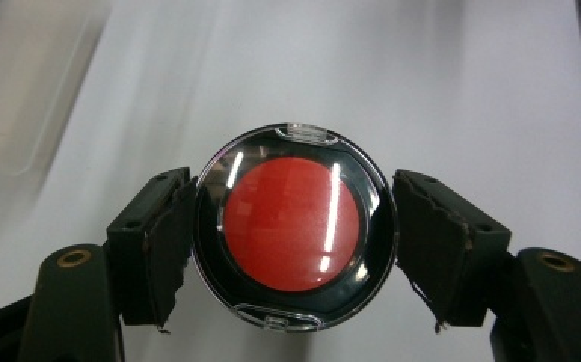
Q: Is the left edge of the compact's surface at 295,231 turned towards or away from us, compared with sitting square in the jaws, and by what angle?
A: Towards by 1 deg.
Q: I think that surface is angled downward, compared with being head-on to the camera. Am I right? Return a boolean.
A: False
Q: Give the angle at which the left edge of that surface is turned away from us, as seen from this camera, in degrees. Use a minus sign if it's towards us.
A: -7
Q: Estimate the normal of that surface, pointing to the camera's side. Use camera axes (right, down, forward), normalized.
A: x=0.10, y=-0.30, z=-0.95
